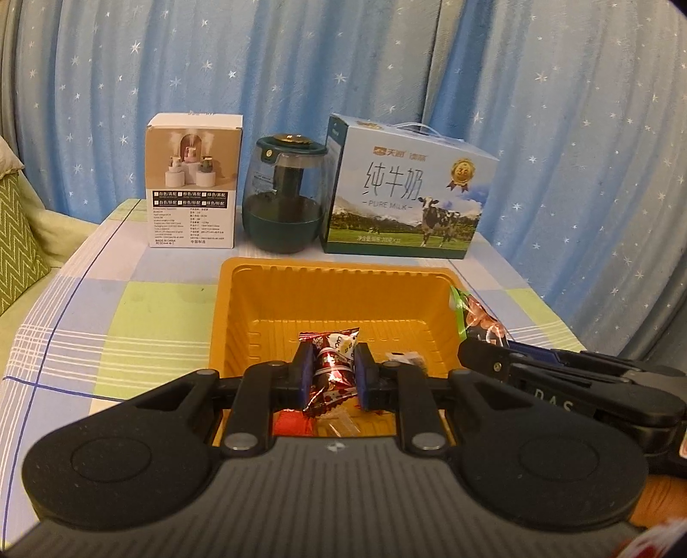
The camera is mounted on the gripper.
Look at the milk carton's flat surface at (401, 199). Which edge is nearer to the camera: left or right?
the left edge
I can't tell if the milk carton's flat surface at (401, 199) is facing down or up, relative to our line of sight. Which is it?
down
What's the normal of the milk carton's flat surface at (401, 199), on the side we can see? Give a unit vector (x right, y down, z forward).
[0.23, 0.57, -0.79]
